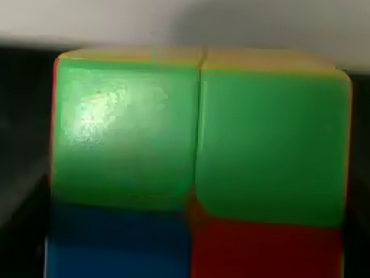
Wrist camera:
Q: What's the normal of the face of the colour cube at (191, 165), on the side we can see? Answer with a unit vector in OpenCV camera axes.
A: [-0.09, 0.19, -0.98]
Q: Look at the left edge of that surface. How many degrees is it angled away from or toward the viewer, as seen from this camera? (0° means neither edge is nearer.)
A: Away by 5°
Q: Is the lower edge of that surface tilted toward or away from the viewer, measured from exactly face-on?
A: Away
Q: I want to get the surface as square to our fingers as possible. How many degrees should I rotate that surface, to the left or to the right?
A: Turn it right by 5°
